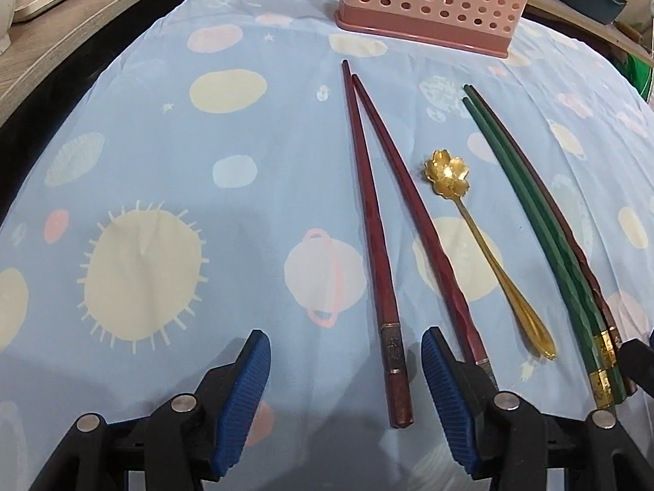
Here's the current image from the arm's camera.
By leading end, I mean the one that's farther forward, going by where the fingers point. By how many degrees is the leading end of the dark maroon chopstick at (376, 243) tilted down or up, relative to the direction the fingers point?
Up by 43 degrees
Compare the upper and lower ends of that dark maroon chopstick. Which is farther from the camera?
Upper
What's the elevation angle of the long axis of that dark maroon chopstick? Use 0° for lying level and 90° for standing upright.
1 degree
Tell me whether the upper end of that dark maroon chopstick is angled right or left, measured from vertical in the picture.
Left
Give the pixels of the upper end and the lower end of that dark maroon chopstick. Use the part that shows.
(343, 60) and (403, 427)
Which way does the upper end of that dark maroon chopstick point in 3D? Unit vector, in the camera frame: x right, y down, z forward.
[-0.06, -0.85, 0.53]
